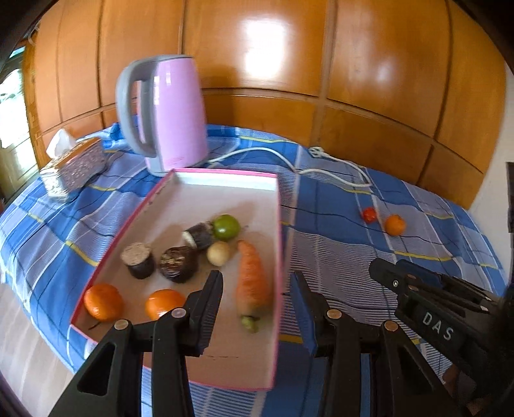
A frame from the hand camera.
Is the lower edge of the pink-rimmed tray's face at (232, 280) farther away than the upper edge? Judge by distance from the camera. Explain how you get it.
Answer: Normal (right, down, forward): x=0.06, y=-0.79, z=-0.61
Result: No.
